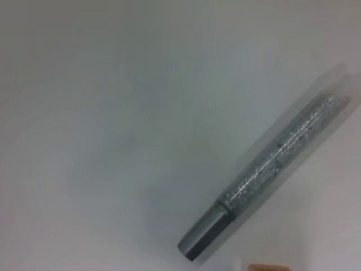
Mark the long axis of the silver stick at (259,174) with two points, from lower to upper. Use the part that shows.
(183,254) and (339,91)
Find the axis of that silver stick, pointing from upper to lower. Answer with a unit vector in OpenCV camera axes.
[-0.70, 0.71, -0.06]
